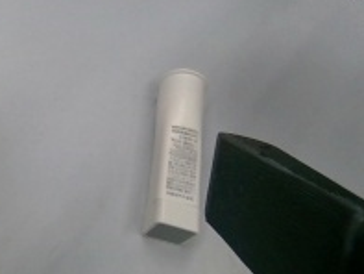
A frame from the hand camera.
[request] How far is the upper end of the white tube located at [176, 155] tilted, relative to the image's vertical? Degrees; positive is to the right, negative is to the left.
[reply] 3
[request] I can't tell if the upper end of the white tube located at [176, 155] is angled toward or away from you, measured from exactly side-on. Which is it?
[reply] away
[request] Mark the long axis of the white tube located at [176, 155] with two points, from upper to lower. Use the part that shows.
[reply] [181, 69] and [171, 241]
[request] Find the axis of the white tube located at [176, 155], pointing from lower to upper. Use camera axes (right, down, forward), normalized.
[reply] [0.03, -0.82, 0.57]
